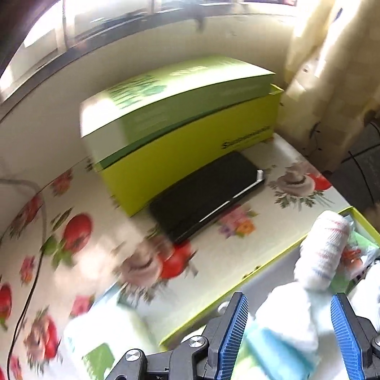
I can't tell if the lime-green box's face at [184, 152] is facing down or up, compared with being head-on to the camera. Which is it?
Down.

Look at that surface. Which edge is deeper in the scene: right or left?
Right.

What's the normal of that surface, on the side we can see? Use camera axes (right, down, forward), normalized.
[0.51, 0.63, -0.59]

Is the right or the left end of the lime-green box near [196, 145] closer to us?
Left.

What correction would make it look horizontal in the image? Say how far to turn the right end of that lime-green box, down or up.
Turn it 27 degrees down.

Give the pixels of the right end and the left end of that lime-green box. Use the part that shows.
[288, 108] and [111, 198]

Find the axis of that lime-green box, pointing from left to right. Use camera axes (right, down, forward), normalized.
[0.84, -0.50, 0.20]

